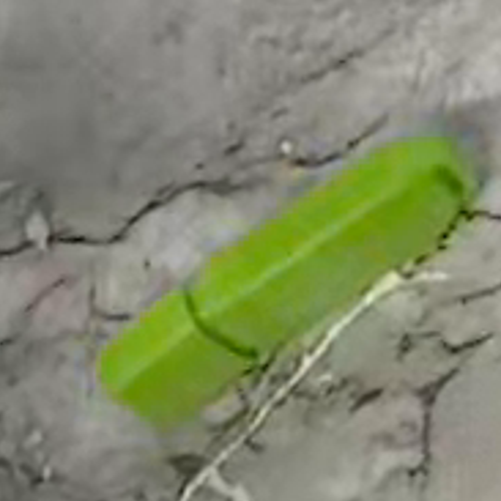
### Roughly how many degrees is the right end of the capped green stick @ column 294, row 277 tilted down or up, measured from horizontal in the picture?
36° up.

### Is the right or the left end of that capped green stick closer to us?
Right.

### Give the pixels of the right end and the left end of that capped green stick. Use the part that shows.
column 465, row 152 and column 113, row 409

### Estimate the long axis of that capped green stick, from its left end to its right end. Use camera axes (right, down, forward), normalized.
(0.80, -0.54, -0.27)

